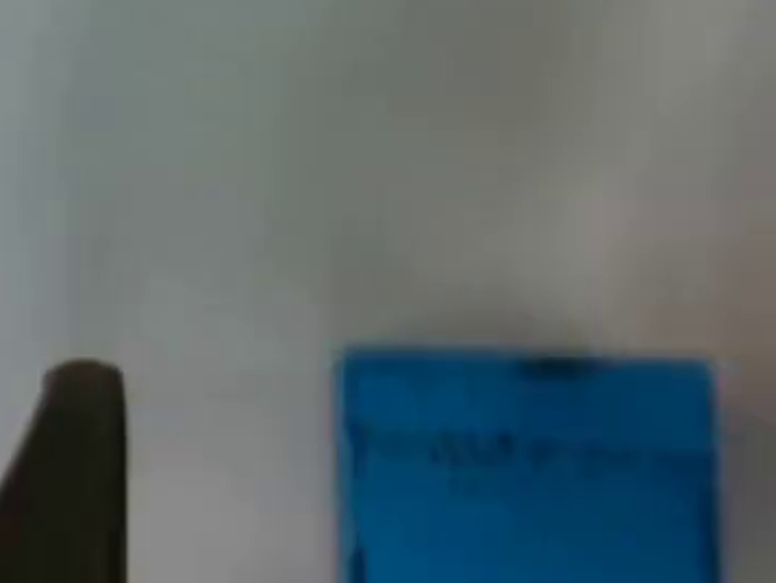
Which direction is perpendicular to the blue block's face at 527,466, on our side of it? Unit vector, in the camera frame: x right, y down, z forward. [0.03, -0.01, -1.00]
